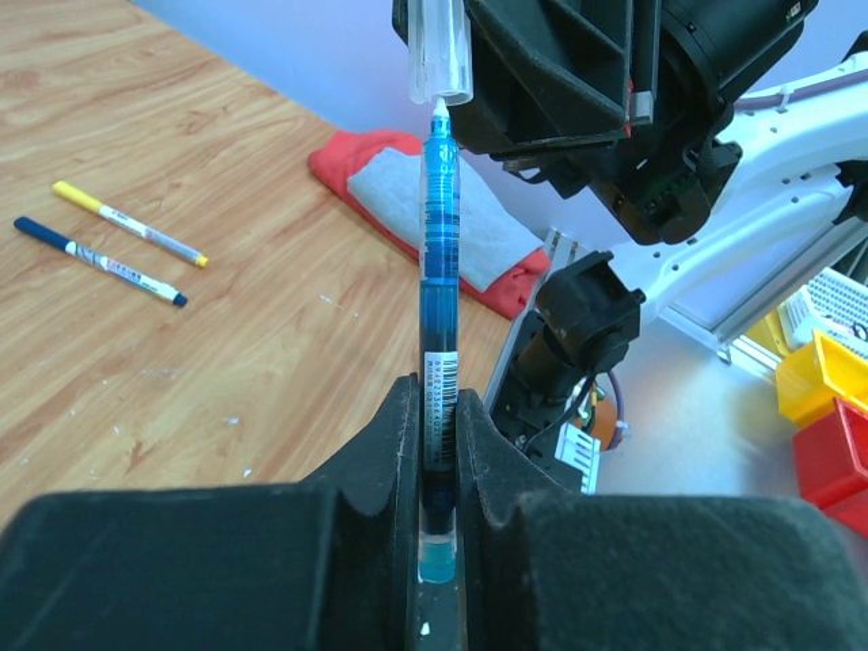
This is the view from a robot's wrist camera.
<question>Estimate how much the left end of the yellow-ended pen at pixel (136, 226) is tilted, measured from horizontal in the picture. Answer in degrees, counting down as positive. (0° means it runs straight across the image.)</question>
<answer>-27</answer>
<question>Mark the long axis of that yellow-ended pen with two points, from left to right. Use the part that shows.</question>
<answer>(53, 185) and (207, 263)</answer>
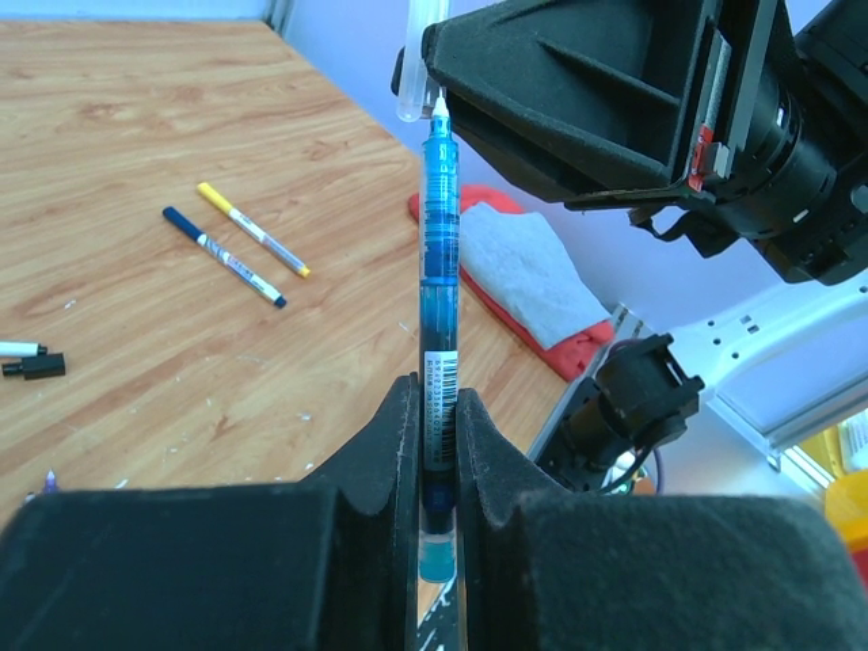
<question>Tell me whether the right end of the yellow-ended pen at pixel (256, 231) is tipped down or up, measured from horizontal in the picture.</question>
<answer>down</answer>
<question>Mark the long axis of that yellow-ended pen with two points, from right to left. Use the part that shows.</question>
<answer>(308, 274) and (198, 185)</answer>
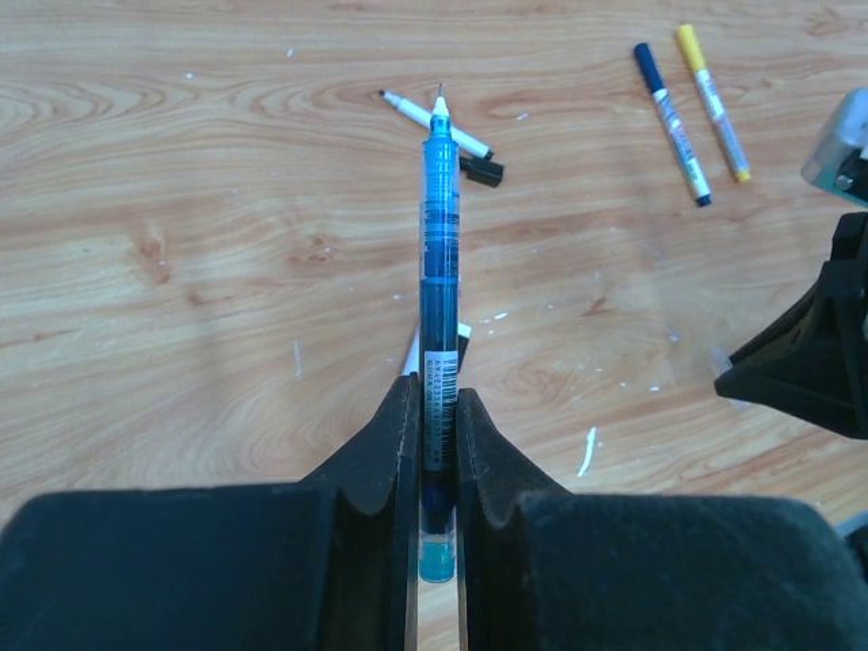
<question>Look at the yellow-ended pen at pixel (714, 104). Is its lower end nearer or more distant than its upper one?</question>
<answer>nearer</answer>
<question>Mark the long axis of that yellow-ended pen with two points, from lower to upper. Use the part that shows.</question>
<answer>(745, 180) and (681, 25)</answer>
